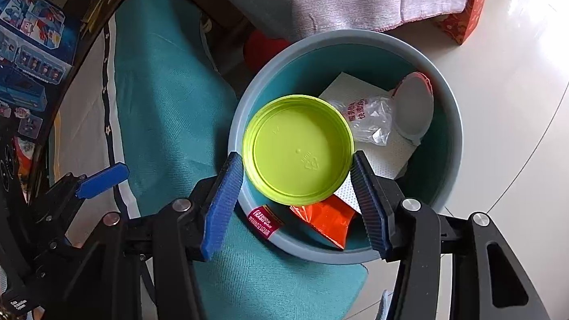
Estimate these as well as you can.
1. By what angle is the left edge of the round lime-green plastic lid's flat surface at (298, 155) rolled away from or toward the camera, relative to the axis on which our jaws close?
3° away.
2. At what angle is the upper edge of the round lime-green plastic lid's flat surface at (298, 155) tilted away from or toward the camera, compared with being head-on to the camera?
2° away.
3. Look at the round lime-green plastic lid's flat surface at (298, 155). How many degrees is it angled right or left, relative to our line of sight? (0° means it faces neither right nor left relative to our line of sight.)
2° left.
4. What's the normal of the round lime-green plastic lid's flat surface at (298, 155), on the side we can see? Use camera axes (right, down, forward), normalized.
(-0.10, -0.02, -1.00)
